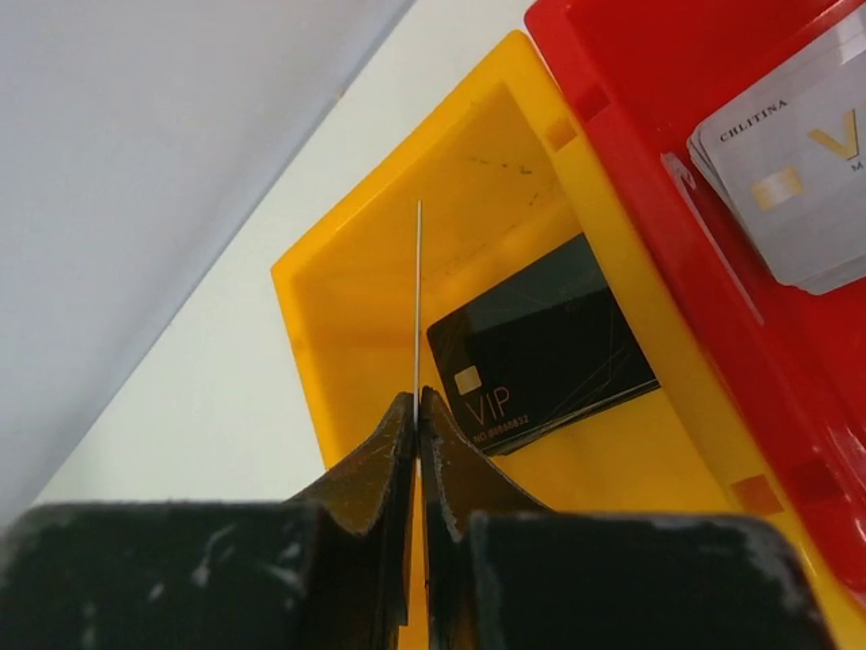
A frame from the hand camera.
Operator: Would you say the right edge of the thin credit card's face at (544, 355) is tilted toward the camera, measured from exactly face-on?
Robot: yes
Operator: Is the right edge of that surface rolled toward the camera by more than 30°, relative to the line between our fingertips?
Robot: yes
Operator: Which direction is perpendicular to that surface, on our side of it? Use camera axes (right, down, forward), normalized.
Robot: [-0.61, -0.05, -0.79]
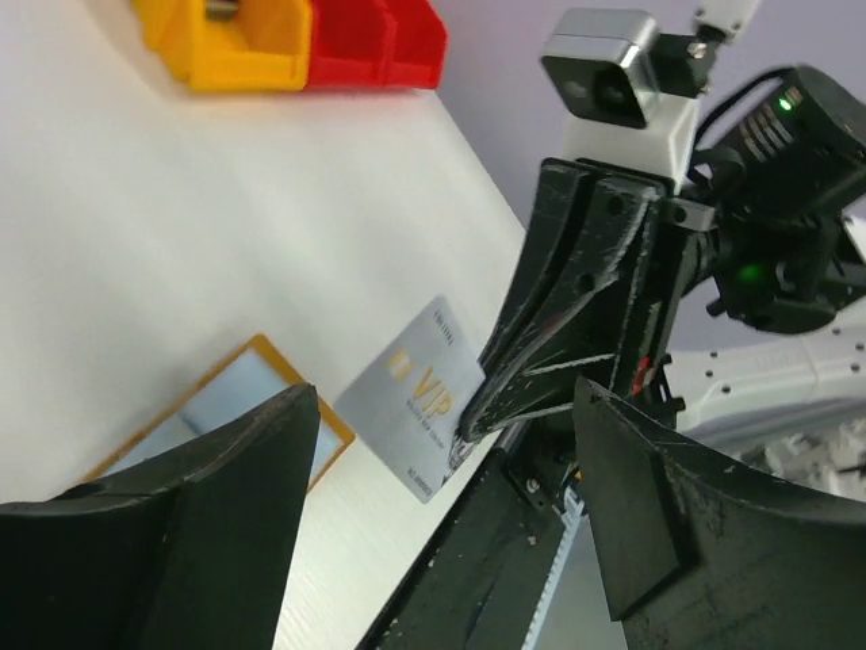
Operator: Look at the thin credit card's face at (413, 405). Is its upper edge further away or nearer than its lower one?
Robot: nearer
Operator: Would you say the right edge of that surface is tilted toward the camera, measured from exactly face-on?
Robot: no
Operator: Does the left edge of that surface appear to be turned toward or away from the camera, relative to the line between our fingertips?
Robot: toward
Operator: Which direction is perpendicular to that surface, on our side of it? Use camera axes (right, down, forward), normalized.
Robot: [0.65, 0.36, -0.67]
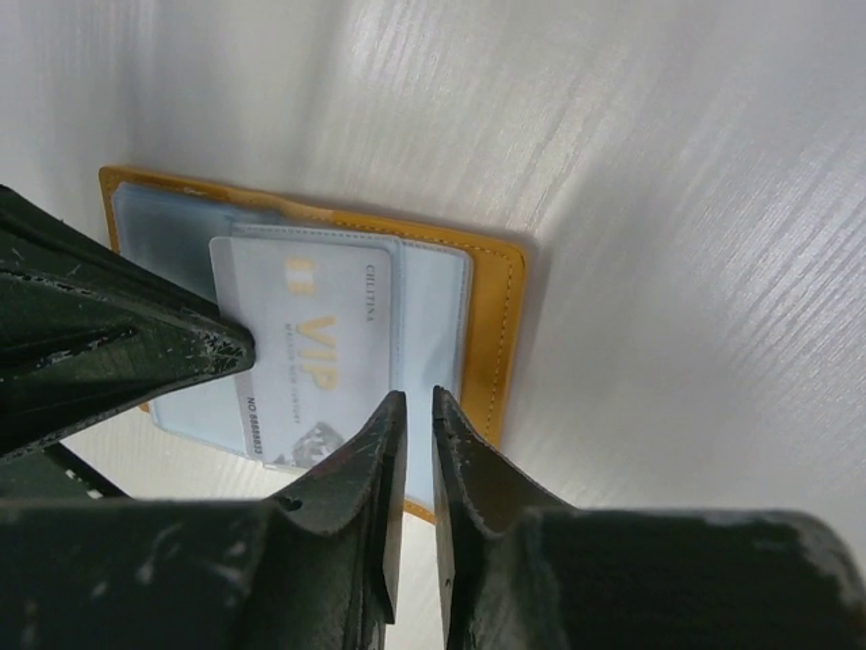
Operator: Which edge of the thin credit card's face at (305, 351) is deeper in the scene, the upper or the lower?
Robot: lower
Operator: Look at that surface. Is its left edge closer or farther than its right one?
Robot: farther
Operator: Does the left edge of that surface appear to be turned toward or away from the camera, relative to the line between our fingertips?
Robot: away
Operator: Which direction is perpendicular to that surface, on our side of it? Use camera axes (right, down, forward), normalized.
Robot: [-0.35, 0.41, -0.84]
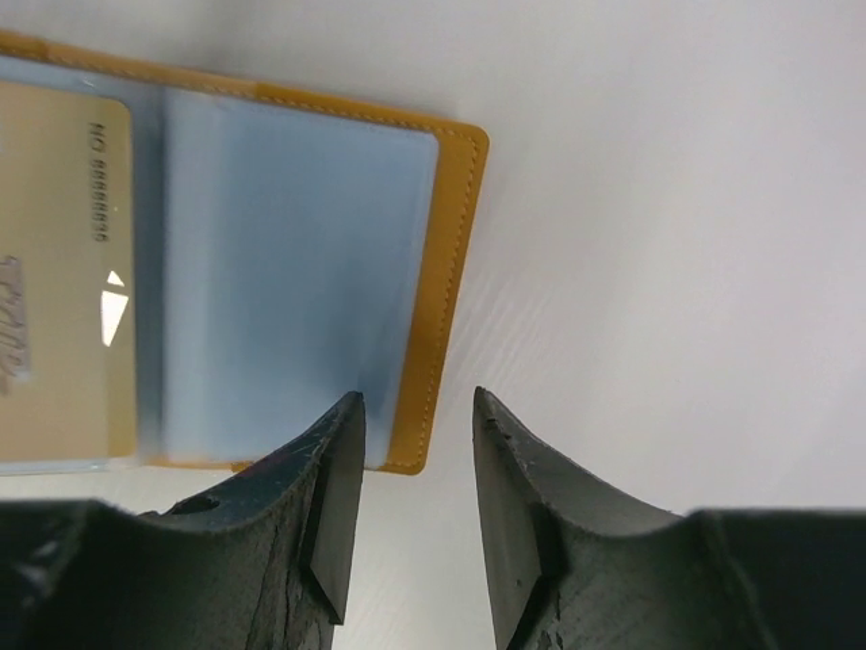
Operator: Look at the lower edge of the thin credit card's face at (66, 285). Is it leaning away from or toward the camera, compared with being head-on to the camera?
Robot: away
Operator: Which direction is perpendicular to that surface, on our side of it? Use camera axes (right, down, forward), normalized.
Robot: [0.35, 0.31, -0.88]
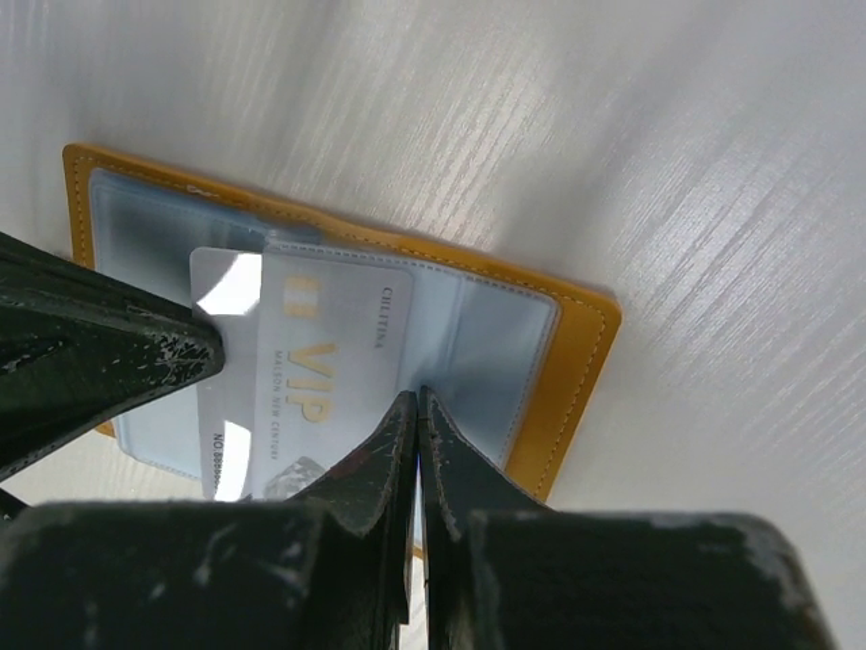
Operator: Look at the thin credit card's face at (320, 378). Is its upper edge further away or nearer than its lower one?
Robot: nearer
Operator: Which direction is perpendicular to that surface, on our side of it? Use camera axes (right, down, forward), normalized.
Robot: [-0.05, 0.42, -0.91]
